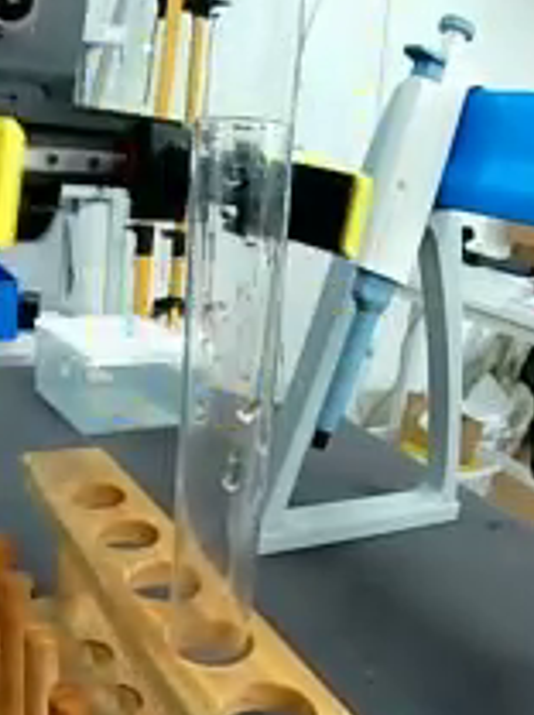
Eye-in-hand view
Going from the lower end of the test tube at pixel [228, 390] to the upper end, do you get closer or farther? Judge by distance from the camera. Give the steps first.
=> Ends: upper [249, 119]; lower [199, 661]
Axis, lower to upper (right, down, forward): [0.11, -0.97, -0.22]
Result: closer
